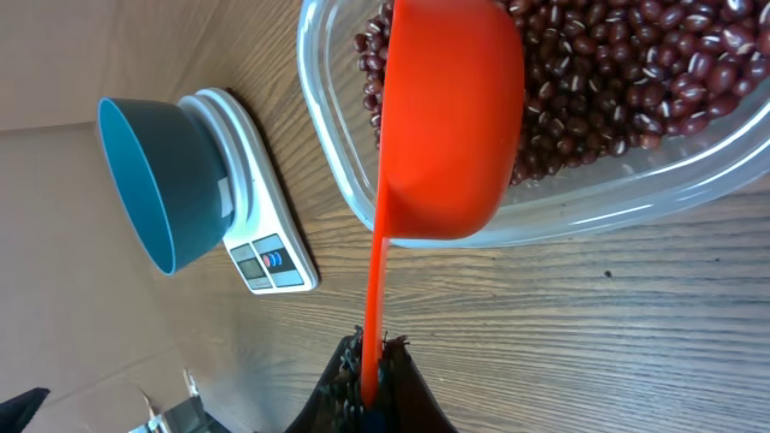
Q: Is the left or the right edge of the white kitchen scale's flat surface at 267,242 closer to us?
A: Right
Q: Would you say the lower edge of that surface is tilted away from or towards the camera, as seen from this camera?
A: Away
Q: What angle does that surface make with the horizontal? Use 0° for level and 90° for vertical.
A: 6°
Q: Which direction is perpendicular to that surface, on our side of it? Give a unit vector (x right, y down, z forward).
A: x=-0.65, y=0.40, z=-0.65
